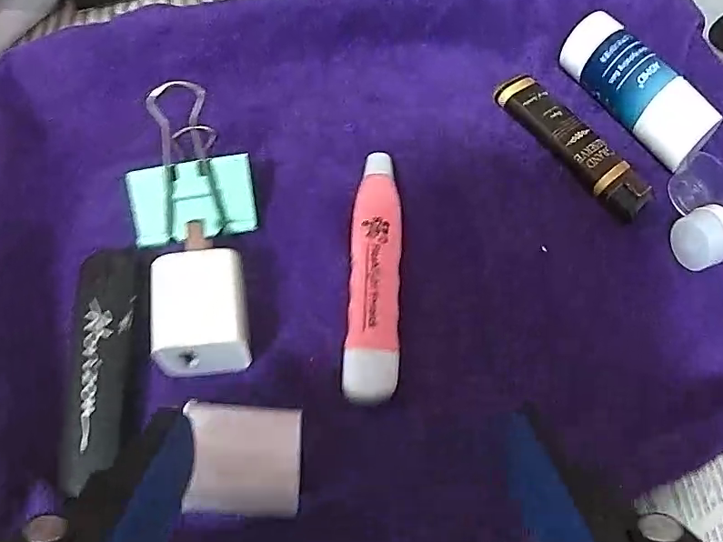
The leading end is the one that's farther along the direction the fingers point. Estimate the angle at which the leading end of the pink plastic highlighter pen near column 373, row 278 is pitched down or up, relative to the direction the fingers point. 47° up
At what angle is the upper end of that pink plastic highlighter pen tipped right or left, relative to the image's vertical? 3° right
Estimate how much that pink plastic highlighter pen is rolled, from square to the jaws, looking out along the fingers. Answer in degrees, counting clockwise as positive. 5
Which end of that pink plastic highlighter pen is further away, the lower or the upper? The upper end
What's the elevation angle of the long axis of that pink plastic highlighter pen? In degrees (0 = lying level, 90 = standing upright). 1°
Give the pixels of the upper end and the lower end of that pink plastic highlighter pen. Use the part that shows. column 379, row 152 and column 367, row 404
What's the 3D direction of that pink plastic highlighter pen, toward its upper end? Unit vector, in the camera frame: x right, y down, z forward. [0.05, -0.89, 0.46]
